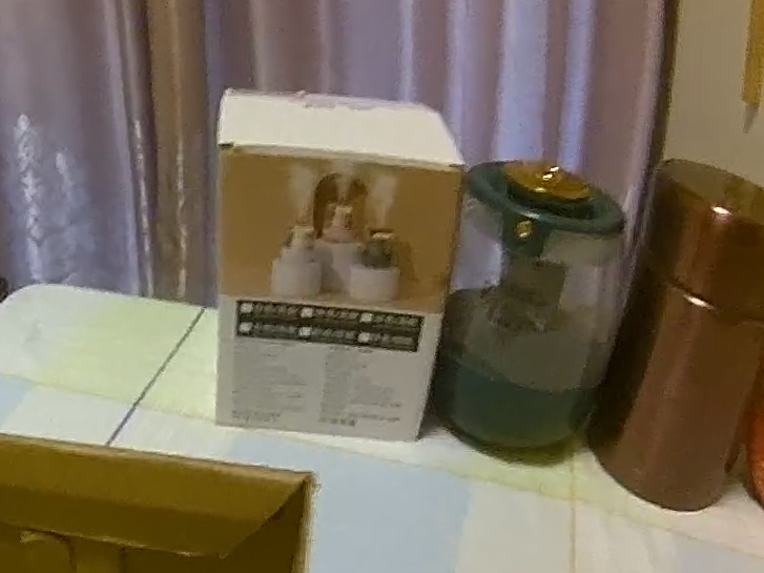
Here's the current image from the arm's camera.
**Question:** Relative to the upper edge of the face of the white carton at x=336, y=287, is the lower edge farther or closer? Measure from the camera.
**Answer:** Farther.

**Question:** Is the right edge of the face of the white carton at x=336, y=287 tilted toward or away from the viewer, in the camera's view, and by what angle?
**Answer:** 4 degrees away.

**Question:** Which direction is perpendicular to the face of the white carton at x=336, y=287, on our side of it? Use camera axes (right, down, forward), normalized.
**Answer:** (0.10, 0.45, -0.89)

